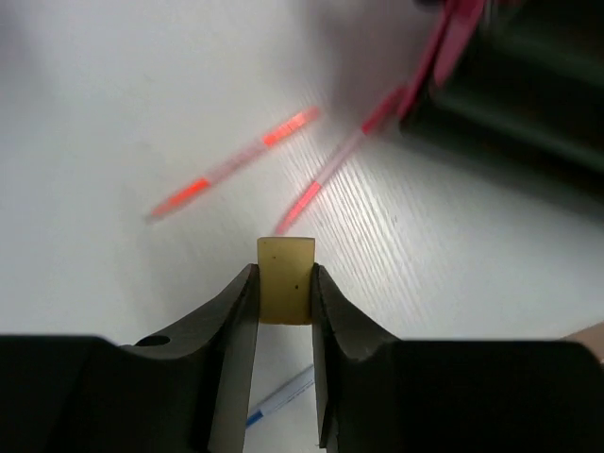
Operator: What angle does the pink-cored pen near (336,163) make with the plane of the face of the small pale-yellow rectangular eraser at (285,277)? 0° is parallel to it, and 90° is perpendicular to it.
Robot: 1°
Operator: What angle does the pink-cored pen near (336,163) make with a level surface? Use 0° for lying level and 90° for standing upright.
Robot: 0°
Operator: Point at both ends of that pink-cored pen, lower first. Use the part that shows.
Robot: (275,233) and (402,85)
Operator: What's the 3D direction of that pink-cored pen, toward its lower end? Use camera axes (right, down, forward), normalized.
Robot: x=-0.65, y=0.76, z=-0.05
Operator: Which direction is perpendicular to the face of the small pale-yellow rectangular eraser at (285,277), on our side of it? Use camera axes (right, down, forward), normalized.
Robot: x=0.01, y=-0.07, z=-1.00
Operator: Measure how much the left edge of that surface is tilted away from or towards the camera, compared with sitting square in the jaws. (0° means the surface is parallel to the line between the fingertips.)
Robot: towards the camera by 1°
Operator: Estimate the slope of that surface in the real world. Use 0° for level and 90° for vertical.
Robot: 1°
